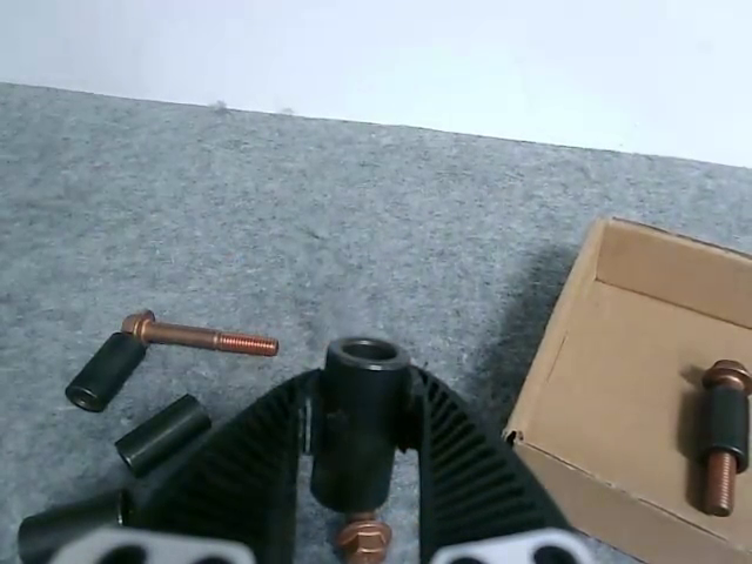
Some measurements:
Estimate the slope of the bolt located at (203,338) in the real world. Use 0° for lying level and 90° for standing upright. 3°
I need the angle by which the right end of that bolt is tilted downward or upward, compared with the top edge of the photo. 8° downward
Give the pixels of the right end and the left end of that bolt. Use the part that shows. (278,349) and (122,326)
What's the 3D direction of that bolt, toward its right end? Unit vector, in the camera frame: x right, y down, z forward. x=0.99, y=0.14, z=-0.06
